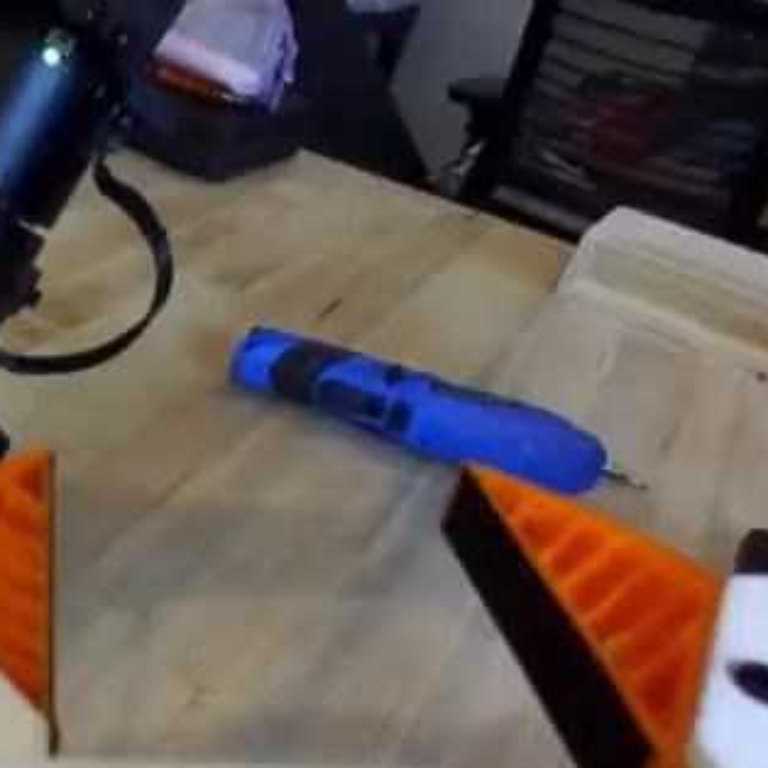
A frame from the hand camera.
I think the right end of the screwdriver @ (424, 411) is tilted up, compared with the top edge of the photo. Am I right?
no
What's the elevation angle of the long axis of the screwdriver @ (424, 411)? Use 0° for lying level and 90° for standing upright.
3 deg
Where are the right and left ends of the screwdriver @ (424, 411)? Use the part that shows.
(646, 484) and (235, 349)
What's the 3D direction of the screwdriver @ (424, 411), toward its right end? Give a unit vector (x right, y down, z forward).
x=0.94, y=0.34, z=-0.02
